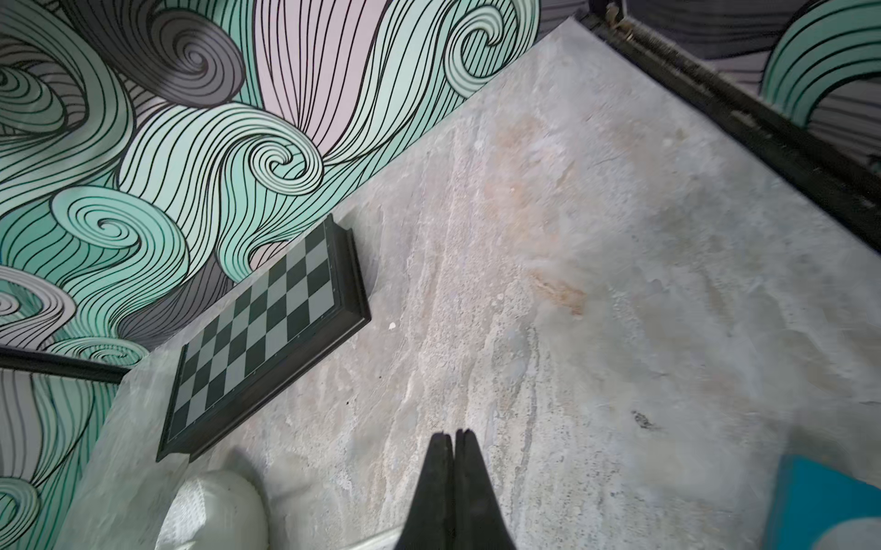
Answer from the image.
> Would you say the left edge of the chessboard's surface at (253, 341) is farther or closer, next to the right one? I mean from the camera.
farther
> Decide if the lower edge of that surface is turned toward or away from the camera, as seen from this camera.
toward the camera
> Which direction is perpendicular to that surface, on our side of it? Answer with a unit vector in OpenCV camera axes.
x=-0.53, y=-0.41, z=-0.75
